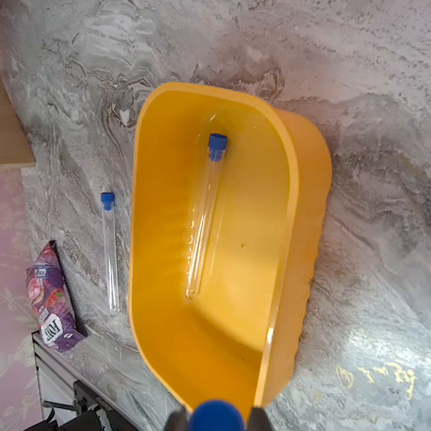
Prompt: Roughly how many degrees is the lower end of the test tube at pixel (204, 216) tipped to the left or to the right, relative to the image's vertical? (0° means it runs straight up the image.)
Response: left by 10 degrees

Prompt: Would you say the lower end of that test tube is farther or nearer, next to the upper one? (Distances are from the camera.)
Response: farther

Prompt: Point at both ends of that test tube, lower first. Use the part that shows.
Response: (189, 298) and (220, 133)

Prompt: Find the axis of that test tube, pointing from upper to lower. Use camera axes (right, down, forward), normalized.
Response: [-0.19, 0.90, 0.40]

